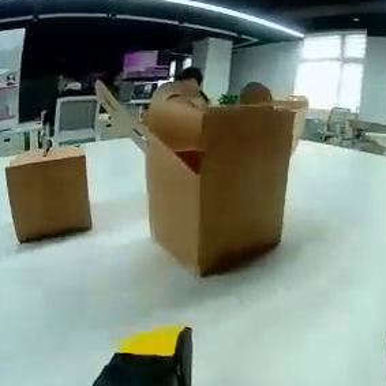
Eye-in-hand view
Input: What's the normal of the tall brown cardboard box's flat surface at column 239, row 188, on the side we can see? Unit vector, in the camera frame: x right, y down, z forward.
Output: [0.49, 0.32, -0.81]
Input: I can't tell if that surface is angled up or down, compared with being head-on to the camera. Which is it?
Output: down
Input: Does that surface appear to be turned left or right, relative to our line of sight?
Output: right
